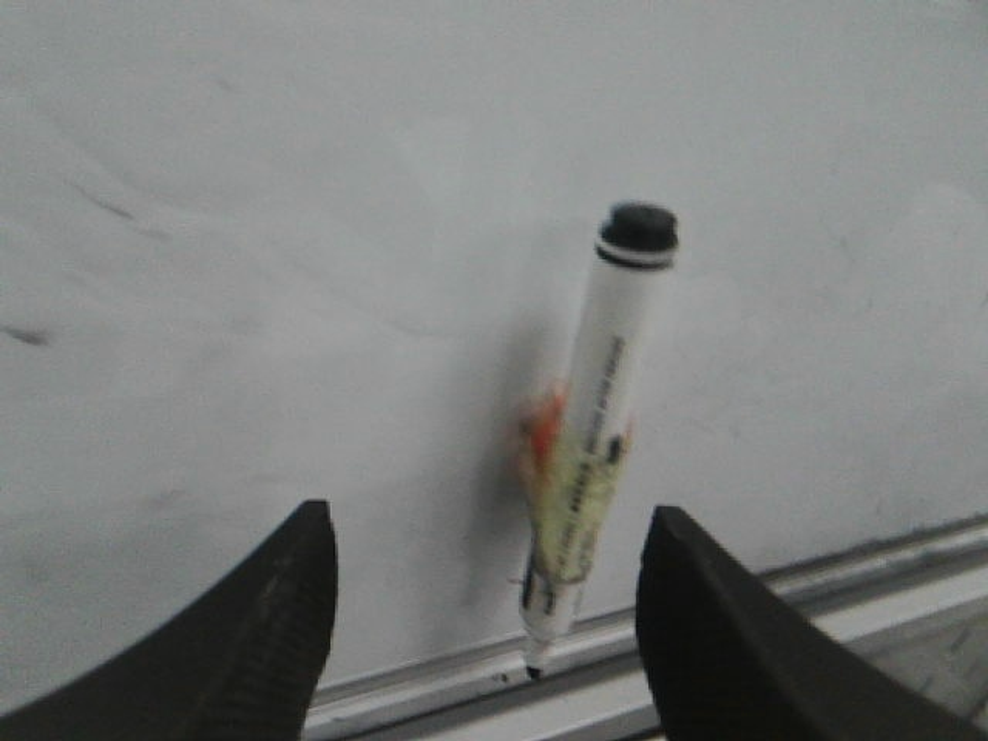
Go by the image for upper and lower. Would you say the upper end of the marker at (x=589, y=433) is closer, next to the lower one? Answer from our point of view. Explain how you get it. Ends: upper (x=644, y=203); lower (x=532, y=678)
Axis, lower to upper (right, down, forward): [0.13, -0.83, -0.54]
Result: yes
